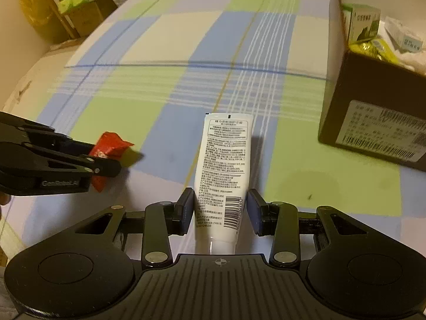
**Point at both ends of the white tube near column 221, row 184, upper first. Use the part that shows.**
column 230, row 111 and column 212, row 255

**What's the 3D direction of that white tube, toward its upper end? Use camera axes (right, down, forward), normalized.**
(0.14, -0.88, 0.45)

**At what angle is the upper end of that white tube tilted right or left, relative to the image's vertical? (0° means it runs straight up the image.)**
7 deg right

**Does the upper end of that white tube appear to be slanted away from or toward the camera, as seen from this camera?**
away

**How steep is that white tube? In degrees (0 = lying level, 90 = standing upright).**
2 deg

